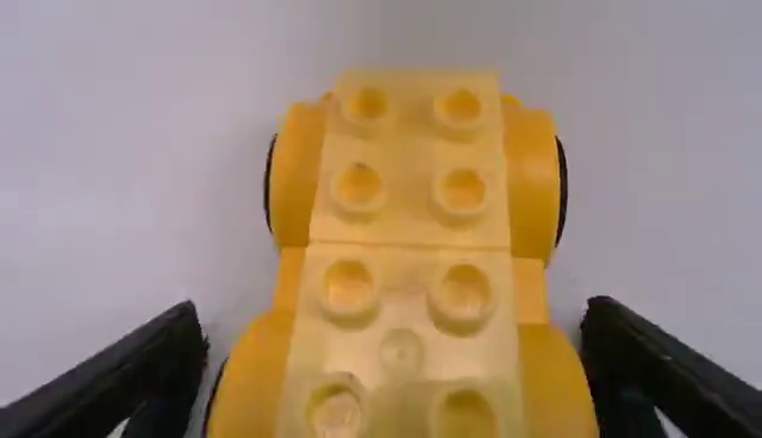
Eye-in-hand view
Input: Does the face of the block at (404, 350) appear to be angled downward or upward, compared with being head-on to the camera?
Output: Up.
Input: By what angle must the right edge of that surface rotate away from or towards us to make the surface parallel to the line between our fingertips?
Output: Turn it away from us by 2°.
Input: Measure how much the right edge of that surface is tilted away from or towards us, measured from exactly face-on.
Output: Towards by 1°.
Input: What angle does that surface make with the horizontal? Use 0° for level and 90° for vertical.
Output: 2°.
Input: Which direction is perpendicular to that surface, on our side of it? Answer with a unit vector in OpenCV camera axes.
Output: x=-0.06, y=-0.45, z=-0.89
